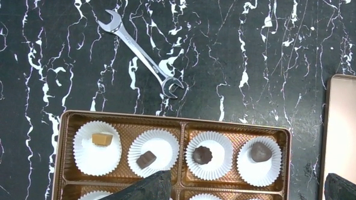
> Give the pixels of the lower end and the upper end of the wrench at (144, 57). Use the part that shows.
(179, 96) and (102, 12)
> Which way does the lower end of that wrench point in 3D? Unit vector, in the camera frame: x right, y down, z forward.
[0.66, 0.72, -0.21]
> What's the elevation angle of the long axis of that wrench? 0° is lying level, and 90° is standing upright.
1°
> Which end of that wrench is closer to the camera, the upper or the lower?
lower
